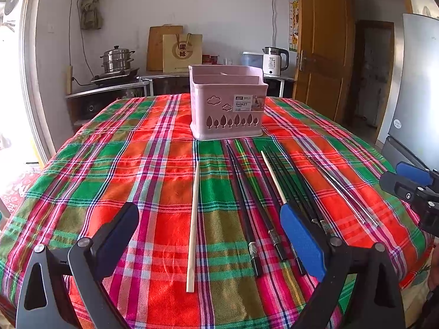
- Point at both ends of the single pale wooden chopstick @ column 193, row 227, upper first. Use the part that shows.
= column 198, row 161 and column 190, row 292
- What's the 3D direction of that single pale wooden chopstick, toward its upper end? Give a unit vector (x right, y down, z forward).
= x=-0.06, y=-0.57, z=0.82
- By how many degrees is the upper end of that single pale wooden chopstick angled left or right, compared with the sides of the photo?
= 3° right
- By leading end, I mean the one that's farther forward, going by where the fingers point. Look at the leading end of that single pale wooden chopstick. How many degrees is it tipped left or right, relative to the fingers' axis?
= 0°
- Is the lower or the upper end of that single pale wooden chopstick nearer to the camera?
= the lower end
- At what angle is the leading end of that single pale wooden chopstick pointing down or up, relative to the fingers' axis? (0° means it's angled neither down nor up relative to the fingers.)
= 16° up
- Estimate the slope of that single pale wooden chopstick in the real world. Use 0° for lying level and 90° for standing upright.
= 1°
